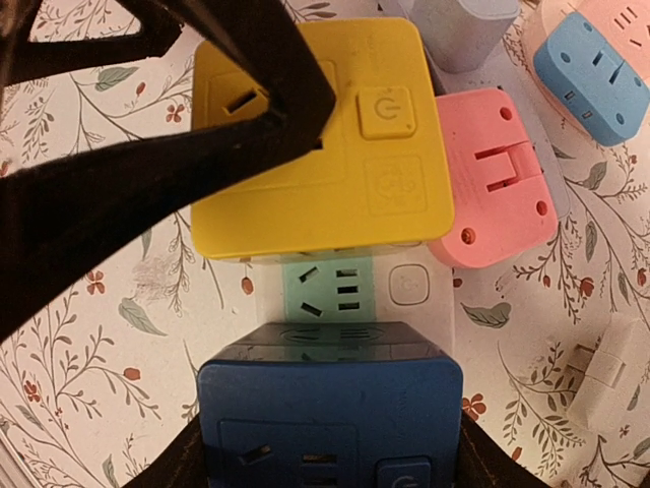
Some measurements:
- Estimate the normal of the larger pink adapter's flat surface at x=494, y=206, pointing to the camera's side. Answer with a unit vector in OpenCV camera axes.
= (0.04, -0.07, -1.00)
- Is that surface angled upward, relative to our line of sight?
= yes
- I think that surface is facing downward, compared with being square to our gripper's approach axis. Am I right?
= no
